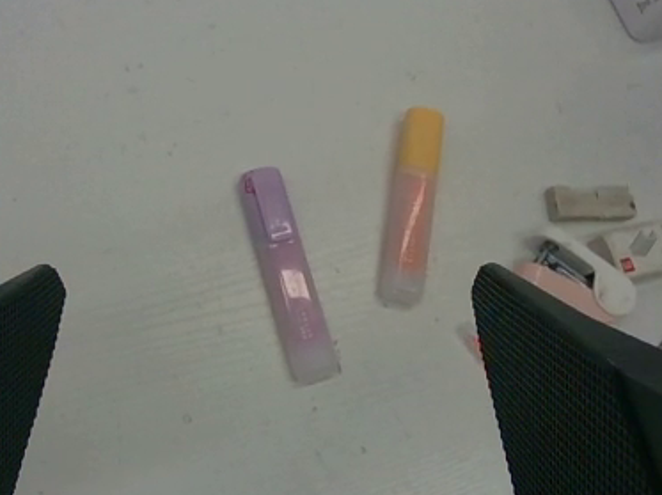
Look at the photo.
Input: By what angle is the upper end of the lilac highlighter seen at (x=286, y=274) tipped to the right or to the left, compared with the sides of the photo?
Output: 16° left
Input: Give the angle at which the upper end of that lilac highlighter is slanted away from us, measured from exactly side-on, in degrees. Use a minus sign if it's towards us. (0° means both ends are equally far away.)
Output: 7
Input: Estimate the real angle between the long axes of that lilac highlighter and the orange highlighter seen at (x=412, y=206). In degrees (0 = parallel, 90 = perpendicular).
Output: 27°
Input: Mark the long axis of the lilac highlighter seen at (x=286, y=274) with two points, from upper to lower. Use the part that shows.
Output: (x=256, y=169) and (x=317, y=382)
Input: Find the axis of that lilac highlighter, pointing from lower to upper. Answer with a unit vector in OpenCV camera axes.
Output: x=-0.29, y=-0.95, z=0.14
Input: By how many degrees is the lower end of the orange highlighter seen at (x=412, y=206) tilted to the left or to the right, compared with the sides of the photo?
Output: 8° left
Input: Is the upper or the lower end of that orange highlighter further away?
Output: upper
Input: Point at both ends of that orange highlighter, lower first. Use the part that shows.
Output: (x=399, y=305) and (x=425, y=108)
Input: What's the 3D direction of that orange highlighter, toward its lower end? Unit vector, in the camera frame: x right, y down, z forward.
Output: x=-0.17, y=0.95, z=-0.27
